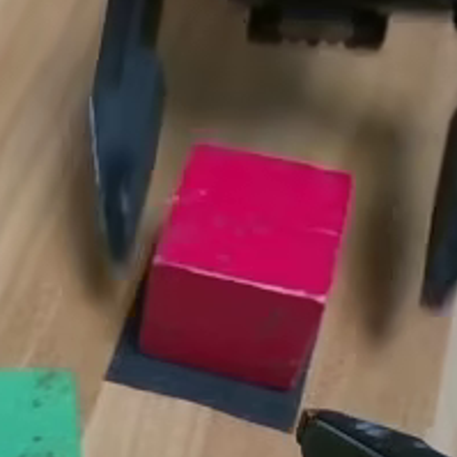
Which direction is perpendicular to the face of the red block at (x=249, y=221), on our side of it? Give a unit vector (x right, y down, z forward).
x=0.10, y=-0.62, z=-0.78
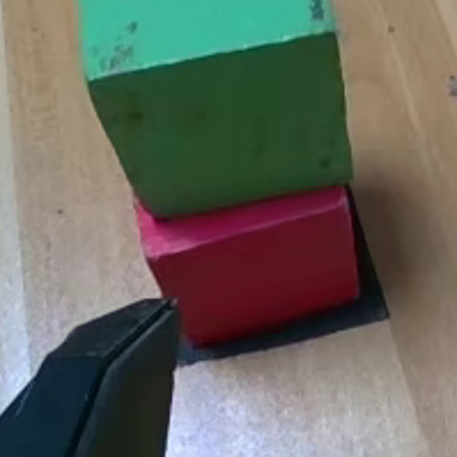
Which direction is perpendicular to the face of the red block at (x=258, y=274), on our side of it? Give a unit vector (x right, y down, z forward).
x=0.20, y=0.77, z=-0.60
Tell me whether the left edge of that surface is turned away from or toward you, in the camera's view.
toward
